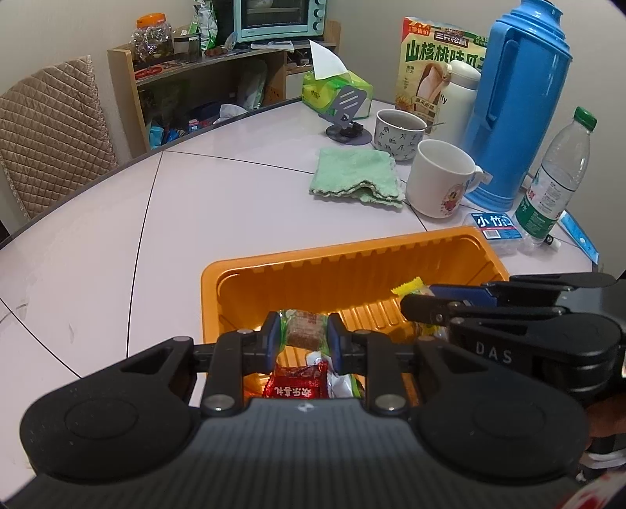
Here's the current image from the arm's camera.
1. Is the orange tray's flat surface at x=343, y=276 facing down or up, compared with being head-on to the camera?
Down
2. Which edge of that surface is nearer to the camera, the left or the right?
Left
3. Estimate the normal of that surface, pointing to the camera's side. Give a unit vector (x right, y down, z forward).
x=0.27, y=0.56, z=-0.79
